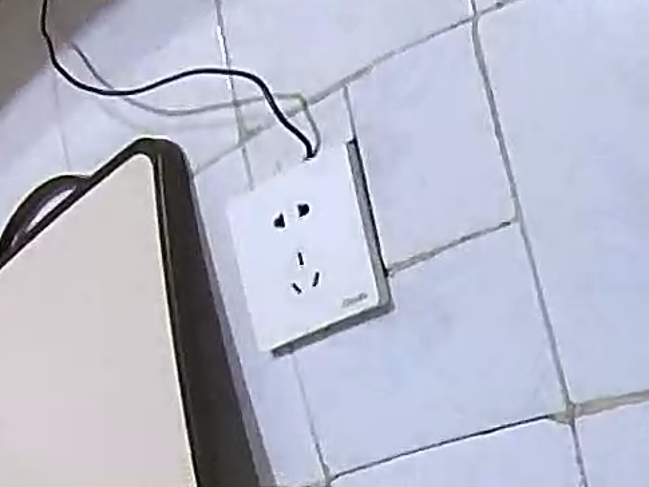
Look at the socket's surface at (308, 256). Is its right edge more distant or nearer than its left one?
nearer
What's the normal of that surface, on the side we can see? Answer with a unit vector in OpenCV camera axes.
[-0.66, 0.02, -0.75]
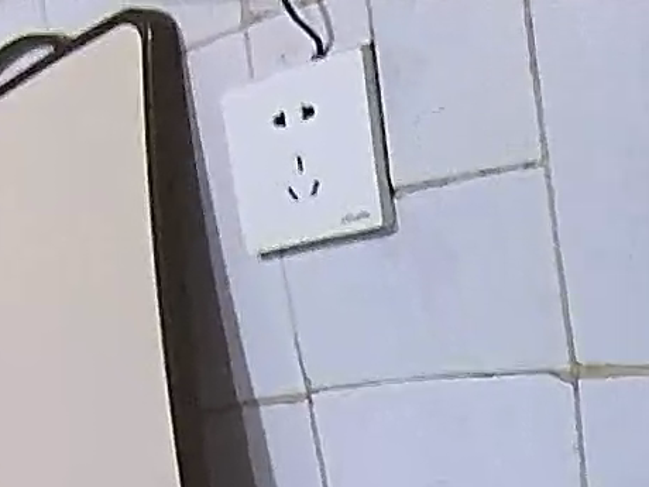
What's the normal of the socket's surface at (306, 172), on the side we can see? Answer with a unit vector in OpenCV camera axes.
[-0.65, 0.13, -0.75]
